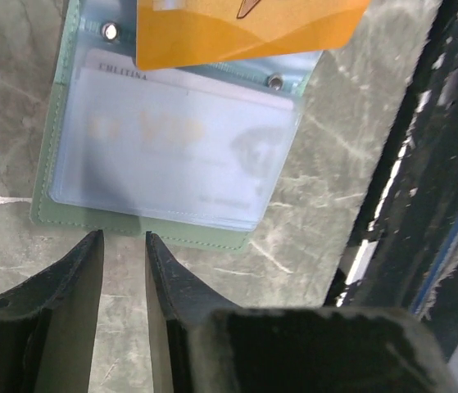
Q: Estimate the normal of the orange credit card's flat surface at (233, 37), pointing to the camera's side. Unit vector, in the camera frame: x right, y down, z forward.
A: x=0.37, y=0.64, z=-0.67
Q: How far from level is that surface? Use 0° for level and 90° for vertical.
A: 18°
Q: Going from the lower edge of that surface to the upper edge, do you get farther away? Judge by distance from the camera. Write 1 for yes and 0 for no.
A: 0
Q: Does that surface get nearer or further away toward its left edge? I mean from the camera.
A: Nearer
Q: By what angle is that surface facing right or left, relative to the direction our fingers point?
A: Right by 12°
